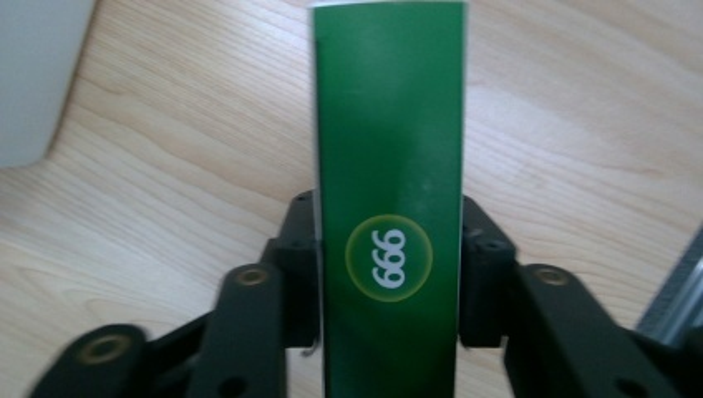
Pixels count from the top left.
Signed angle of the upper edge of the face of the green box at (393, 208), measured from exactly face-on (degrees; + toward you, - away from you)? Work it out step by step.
Normal (right, down, forward): (-0.03, 0.16, -0.99)
Result: 11
